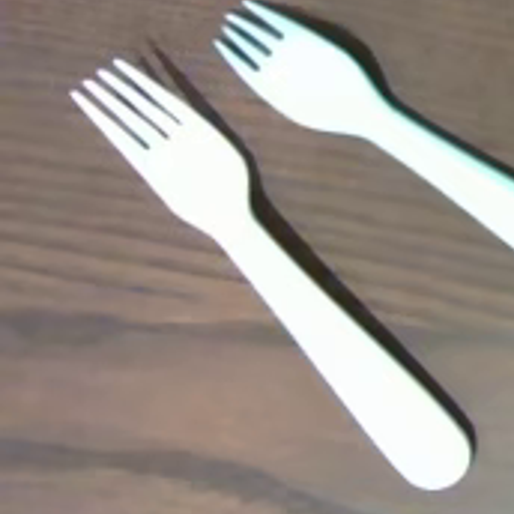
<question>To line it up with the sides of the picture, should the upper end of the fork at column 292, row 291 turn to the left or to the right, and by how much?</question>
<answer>turn it to the right by 40°</answer>
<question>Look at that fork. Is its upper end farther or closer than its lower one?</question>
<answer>farther</answer>
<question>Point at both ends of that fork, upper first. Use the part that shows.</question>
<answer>column 103, row 66 and column 453, row 484</answer>
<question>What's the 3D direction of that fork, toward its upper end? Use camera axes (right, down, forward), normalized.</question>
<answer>x=-0.53, y=-0.78, z=0.33</answer>
